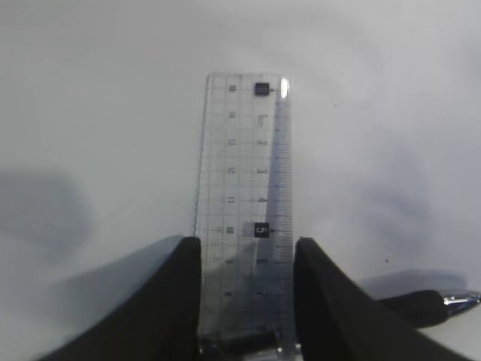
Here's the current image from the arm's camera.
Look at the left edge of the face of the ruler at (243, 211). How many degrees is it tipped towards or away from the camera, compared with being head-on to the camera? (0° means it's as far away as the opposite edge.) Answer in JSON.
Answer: {"direction": "towards", "degrees": 4}
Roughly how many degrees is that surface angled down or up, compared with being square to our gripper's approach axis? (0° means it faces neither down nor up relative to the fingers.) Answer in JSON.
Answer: {"direction": "up", "degrees": 31}
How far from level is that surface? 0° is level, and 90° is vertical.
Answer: 5°
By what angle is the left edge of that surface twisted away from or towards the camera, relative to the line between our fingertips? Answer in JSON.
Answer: {"direction": "towards", "degrees": 3}
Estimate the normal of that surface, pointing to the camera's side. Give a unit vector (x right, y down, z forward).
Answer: x=0.06, y=-0.14, z=-0.99
